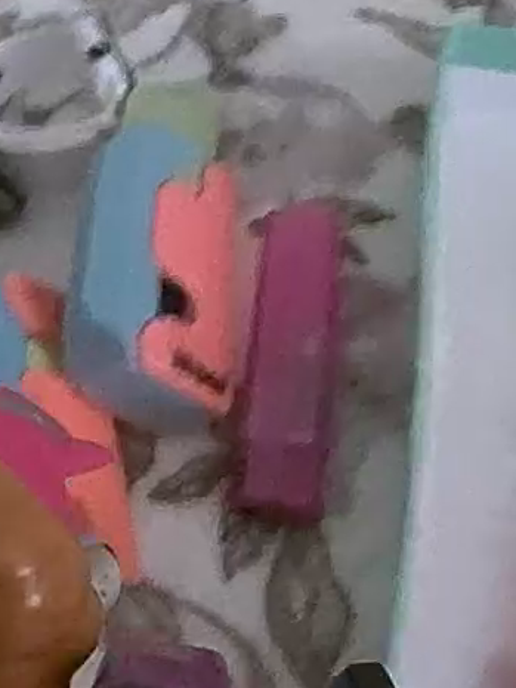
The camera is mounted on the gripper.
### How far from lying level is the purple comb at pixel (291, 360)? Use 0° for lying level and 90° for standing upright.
1°

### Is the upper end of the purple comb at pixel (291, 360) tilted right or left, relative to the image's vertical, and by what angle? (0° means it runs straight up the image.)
5° right

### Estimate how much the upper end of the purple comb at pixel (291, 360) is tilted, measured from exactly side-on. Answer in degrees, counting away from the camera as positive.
33

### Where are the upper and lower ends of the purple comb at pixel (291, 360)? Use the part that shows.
(303, 198) and (275, 522)

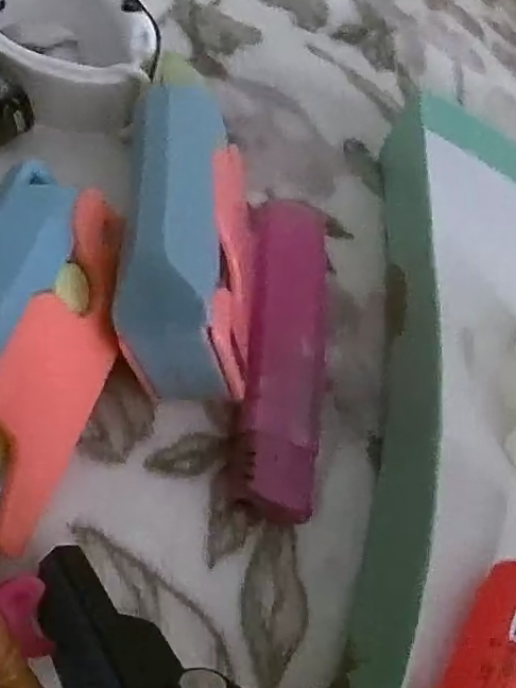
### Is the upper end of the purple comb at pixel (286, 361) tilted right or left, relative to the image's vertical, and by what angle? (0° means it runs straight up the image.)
2° right

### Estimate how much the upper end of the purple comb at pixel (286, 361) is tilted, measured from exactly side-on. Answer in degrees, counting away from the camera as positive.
32

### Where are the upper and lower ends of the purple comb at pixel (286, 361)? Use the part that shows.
(285, 200) and (271, 522)

